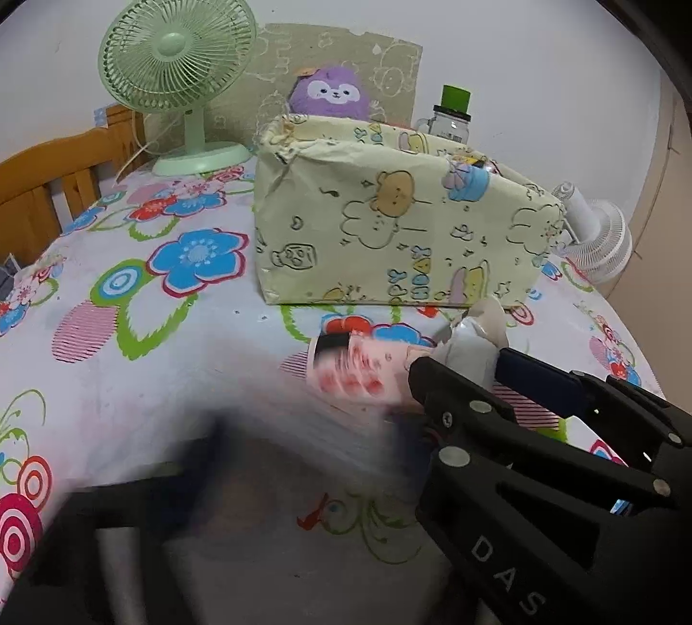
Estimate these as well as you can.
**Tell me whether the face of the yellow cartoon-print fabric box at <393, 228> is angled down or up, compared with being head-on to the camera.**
Down.

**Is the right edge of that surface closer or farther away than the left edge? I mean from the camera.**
Farther away.

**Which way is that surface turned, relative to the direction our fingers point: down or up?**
Down.

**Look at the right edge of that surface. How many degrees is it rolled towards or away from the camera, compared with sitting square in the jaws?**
5° away.

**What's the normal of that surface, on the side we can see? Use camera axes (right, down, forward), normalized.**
[0.17, 0.71, -0.68]

